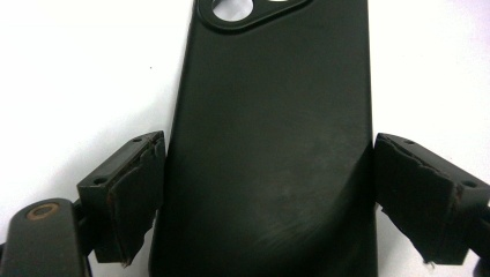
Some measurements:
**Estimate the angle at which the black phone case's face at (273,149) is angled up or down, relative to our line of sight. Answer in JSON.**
{"direction": "up", "degrees": 11}

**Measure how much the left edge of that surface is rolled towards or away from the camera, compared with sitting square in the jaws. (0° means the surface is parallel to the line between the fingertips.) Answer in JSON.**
{"direction": "none", "degrees": 0}

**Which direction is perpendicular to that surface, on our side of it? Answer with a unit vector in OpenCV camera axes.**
x=0.00, y=-0.23, z=-0.97

